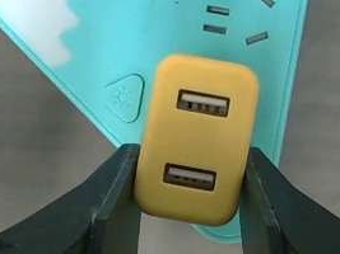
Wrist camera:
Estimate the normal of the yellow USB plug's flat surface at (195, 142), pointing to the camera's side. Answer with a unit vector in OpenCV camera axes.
x=-0.06, y=-0.03, z=-1.00
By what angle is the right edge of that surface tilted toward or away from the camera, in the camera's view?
Toward by 1 degree.
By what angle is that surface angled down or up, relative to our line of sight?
0 degrees.
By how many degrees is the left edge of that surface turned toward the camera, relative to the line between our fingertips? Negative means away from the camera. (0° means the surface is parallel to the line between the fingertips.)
0
